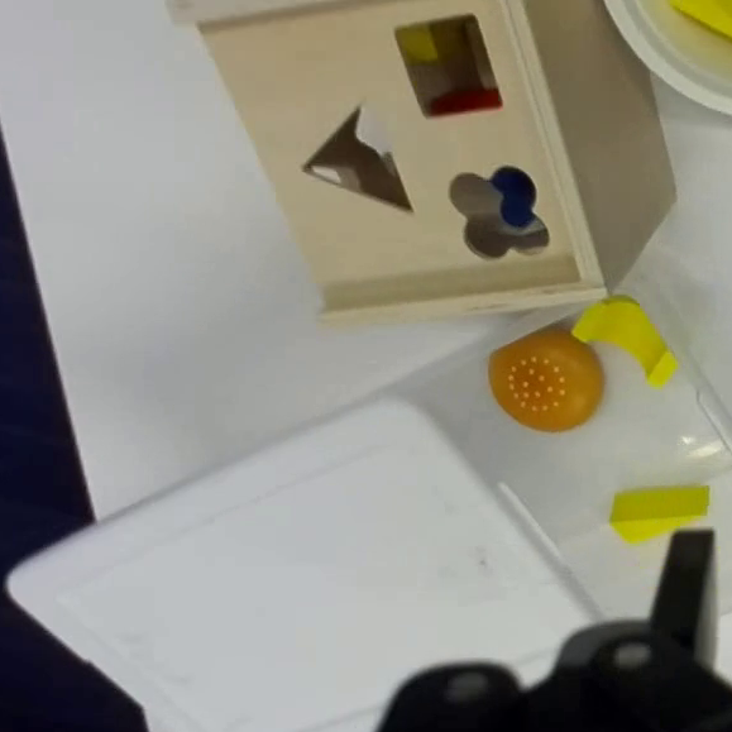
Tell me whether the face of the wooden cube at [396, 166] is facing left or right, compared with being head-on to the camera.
left
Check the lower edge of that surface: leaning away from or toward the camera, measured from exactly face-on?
away
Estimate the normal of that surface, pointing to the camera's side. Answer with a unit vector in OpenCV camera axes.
x=-0.45, y=0.51, z=-0.73
